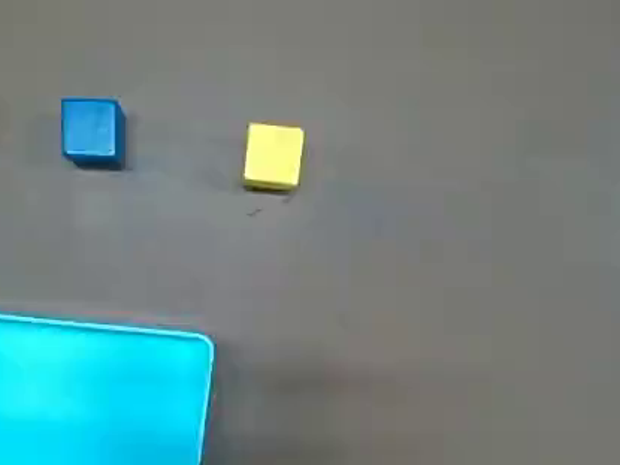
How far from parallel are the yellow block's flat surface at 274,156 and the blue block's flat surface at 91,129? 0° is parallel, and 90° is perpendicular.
2°.
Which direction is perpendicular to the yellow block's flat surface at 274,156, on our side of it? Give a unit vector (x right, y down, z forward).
(0.16, -0.04, -0.99)
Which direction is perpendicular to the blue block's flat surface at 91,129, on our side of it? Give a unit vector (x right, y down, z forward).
(0.13, -0.03, -0.99)
